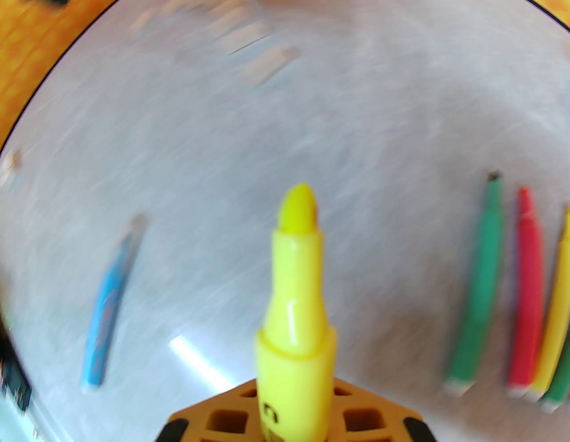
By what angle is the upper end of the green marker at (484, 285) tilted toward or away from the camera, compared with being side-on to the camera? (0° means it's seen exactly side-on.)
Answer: 12° away.
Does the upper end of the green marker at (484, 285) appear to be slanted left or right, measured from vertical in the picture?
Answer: Right.
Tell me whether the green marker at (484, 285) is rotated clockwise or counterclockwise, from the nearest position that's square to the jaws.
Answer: Clockwise.
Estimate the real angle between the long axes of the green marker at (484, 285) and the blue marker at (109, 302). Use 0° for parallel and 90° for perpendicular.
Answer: 3°.
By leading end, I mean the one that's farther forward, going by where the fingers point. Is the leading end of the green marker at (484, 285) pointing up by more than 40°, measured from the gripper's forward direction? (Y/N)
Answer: Y
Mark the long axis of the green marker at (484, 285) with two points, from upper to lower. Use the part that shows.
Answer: (493, 172) and (455, 394)
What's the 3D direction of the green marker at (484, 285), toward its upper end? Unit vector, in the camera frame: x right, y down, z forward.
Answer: (0.29, -0.93, 0.24)
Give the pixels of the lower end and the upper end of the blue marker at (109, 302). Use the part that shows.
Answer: (89, 390) and (140, 215)
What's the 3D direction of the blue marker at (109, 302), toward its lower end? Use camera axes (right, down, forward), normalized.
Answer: (-0.31, 0.91, -0.29)
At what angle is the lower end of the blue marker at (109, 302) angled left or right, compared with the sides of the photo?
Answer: 16° left.
